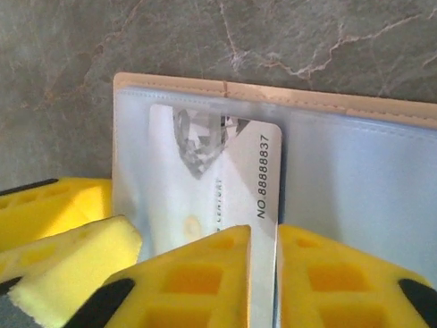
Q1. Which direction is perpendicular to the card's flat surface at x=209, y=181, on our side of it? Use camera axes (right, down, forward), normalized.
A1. x=-0.66, y=0.21, z=-0.72

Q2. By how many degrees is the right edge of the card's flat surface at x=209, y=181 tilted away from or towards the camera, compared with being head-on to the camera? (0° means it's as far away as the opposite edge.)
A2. 44° towards.

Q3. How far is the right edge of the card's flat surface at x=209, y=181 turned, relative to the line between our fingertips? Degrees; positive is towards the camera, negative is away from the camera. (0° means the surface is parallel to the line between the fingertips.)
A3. 34

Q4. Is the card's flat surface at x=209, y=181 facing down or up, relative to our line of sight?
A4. Down.

